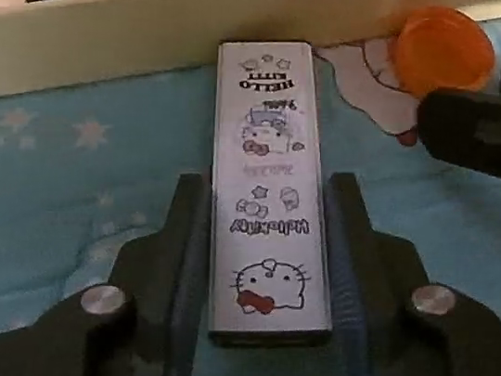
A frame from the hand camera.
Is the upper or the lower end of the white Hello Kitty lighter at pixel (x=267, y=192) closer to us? lower
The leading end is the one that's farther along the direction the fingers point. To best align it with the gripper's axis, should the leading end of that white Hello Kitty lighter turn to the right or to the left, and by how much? 0°
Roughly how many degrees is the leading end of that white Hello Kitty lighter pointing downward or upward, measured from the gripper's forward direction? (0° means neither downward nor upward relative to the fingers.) up by 34°
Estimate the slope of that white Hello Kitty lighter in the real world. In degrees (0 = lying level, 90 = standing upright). 0°
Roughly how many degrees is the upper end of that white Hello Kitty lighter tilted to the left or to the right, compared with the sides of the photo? 0°
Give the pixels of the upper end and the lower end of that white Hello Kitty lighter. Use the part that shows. (x=266, y=42) and (x=268, y=341)
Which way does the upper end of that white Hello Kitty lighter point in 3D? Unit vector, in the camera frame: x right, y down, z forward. x=0.01, y=-0.90, z=0.44
